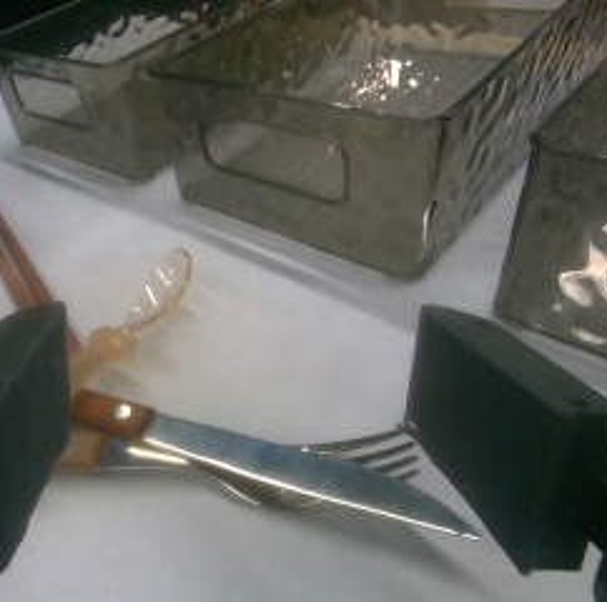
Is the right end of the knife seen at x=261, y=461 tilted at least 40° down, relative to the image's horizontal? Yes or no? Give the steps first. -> Ends: right x=479, y=524; left x=71, y=406
Result: no
